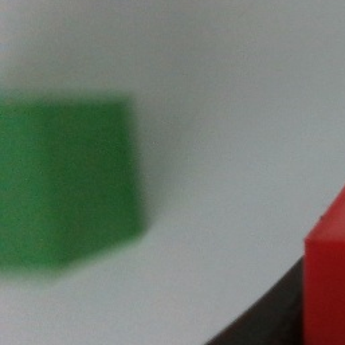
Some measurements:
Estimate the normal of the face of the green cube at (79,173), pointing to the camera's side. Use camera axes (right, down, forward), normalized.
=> (0.90, -0.06, -0.42)
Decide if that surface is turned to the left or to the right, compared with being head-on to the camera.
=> right
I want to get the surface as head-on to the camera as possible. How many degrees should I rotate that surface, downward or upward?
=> turn it 6 degrees down
